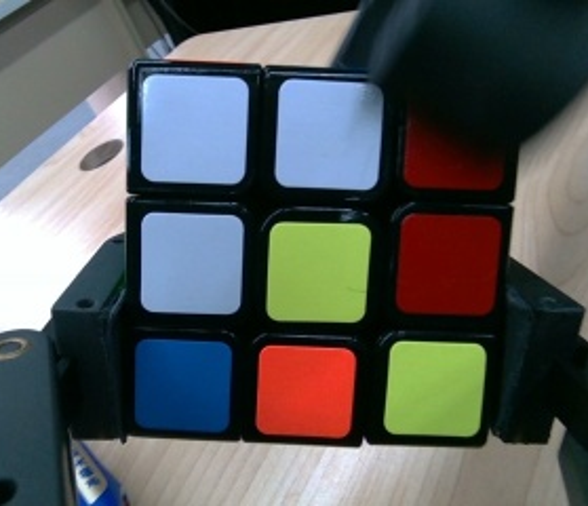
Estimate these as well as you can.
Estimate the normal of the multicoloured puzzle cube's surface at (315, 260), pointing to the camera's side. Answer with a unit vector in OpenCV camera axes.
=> [0.06, 0.10, -0.99]
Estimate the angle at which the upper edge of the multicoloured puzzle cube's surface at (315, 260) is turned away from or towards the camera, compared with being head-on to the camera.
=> 7° towards
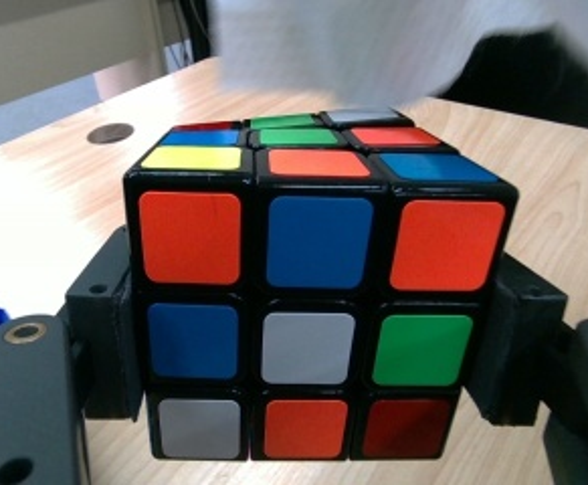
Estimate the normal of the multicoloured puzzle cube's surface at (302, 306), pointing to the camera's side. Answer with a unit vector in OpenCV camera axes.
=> [0.07, 0.35, -0.93]
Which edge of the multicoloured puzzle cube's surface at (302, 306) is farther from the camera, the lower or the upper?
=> lower
